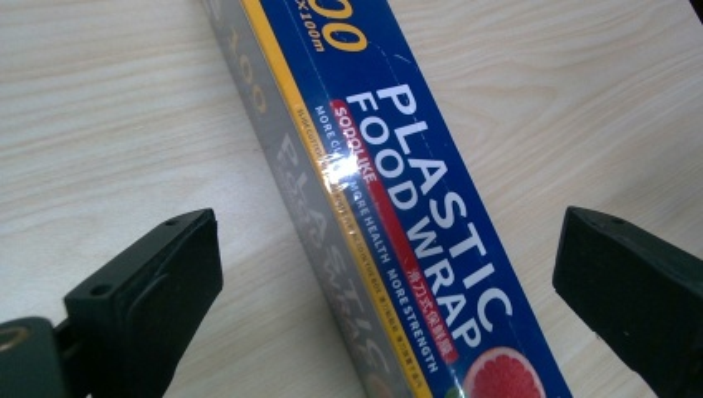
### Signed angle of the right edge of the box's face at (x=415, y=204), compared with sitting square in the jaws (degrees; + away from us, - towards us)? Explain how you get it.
Normal (right, down, forward): (0.36, -0.24, -0.90)
Line between the fingertips: (1.00, 0.00, 0.00)
Result: 21

